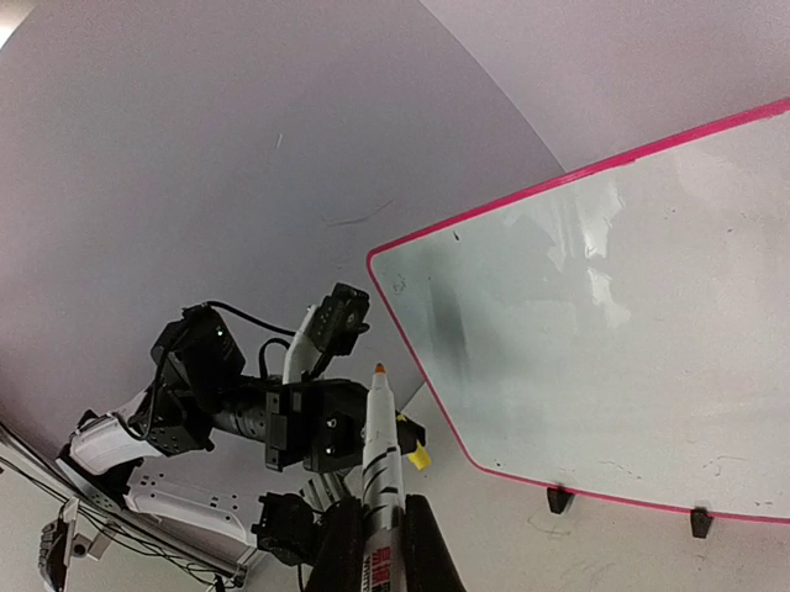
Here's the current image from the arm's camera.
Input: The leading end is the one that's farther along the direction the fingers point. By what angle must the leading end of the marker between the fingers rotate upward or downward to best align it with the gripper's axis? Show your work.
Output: Ends: upper (380, 364); lower (386, 591)
Axis, lower to upper (right, down, forward): (-0.04, -0.46, 0.89)
Fingers: (-0.02, -0.44, 0.90)
Result: Turn it down by 1 deg.
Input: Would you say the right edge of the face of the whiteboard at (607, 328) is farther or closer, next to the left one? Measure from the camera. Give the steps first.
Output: Normal (right, down, forward): (-0.69, 0.48, -0.53)
Result: Closer.
